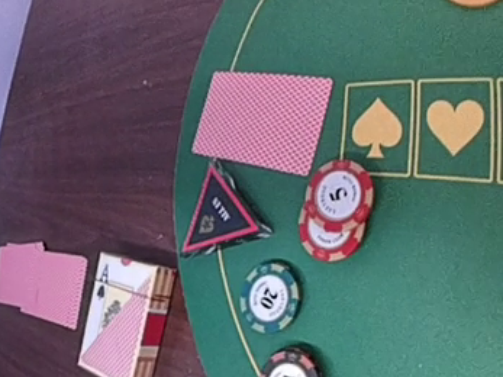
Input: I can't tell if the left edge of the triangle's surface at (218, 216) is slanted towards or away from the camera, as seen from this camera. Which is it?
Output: away
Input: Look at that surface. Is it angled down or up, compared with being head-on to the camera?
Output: up
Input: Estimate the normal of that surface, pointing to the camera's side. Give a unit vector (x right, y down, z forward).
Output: [-0.56, -0.27, -0.78]
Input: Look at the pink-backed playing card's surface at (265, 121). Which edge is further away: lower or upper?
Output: upper
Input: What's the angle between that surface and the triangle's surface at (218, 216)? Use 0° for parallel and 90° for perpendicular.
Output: 0°
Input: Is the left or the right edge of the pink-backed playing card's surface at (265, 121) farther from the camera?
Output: left
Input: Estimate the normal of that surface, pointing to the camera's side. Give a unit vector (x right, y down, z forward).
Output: [-0.57, -0.26, -0.78]
